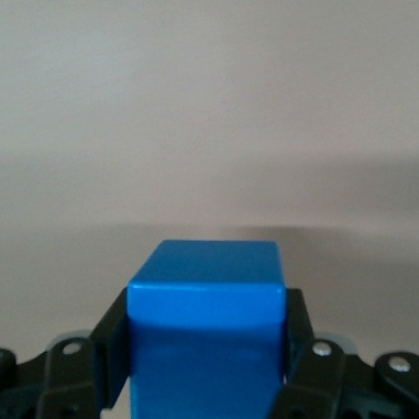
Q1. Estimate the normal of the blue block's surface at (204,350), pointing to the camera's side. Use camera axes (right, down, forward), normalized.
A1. x=-0.09, y=0.17, z=-0.98

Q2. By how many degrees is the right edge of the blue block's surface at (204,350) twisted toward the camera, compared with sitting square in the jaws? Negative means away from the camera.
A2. 1

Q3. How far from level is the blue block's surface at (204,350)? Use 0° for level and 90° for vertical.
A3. 5°

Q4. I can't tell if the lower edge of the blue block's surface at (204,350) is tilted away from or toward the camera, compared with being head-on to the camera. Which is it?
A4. away

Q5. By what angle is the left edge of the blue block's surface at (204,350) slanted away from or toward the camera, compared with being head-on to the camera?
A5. away by 6°

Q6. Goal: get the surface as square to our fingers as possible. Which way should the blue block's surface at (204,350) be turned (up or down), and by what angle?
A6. turn it down by 4°

